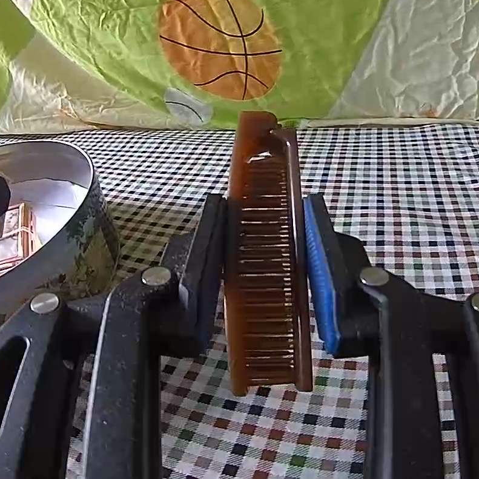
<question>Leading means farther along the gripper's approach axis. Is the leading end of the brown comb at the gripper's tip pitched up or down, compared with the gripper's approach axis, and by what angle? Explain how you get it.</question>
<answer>Ends: upper (262, 111); lower (268, 394)
Axis, lower to upper (right, down, forward): x=0.01, y=-0.95, z=0.31
Fingers: x=0.05, y=-0.57, z=0.82
Result: 37 degrees up.</answer>
